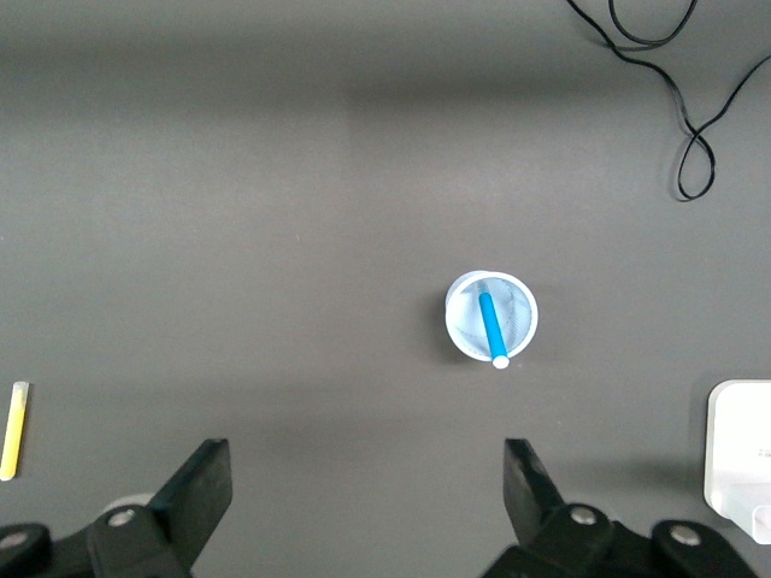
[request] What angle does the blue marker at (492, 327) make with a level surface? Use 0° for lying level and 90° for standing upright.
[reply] 55°
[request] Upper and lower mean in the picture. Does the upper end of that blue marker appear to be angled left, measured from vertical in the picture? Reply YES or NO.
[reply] YES
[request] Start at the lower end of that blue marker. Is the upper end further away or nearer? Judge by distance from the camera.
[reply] Further away
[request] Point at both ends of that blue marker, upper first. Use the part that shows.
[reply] (482, 286) and (502, 368)
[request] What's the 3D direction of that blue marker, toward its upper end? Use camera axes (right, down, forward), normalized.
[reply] (0.00, -0.64, 0.77)
